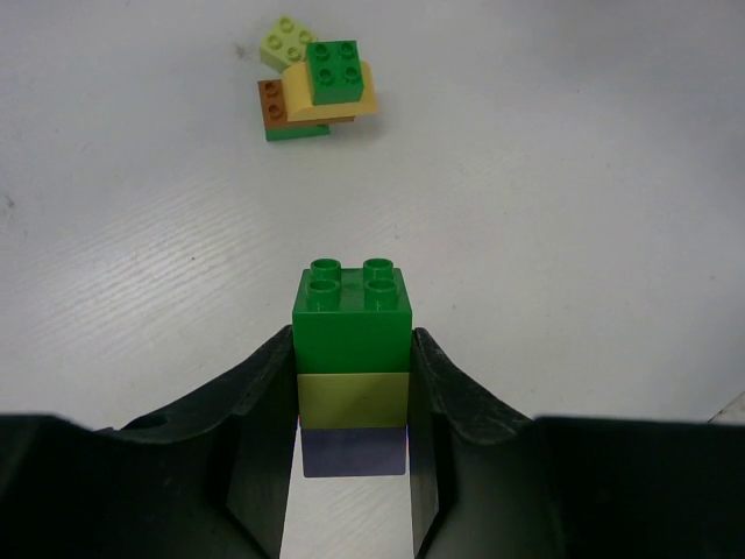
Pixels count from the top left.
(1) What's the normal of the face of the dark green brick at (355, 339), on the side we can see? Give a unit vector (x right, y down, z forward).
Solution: (0.05, 0.40, -0.91)
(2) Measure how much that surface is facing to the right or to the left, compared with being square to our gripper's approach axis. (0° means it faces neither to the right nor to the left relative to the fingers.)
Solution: 3 deg right
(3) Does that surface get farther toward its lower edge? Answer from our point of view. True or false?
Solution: true
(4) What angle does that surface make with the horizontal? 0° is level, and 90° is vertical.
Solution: 31 deg
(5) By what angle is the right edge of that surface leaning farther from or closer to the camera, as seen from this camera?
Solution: 1 deg farther
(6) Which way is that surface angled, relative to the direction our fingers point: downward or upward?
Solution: up
